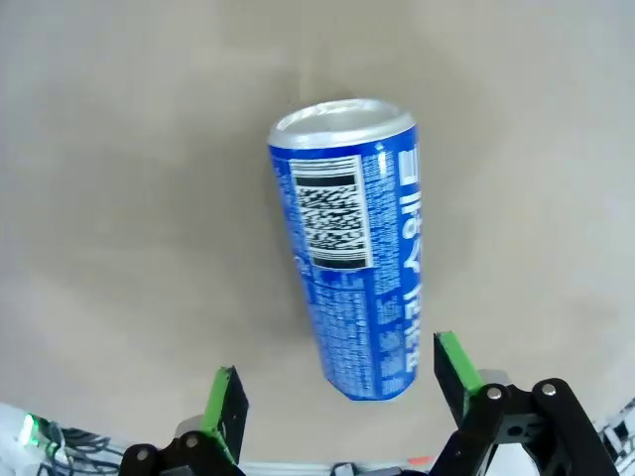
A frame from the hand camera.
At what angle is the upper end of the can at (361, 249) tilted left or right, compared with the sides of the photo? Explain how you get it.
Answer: Ends: upper (344, 100); lower (374, 400)
Result: 6 degrees left
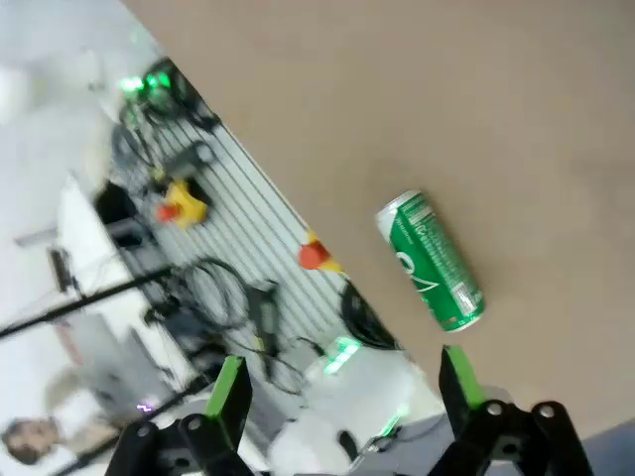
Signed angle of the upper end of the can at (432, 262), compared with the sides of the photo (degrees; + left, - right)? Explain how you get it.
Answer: Ends: upper (393, 199); lower (469, 325)
Result: 31
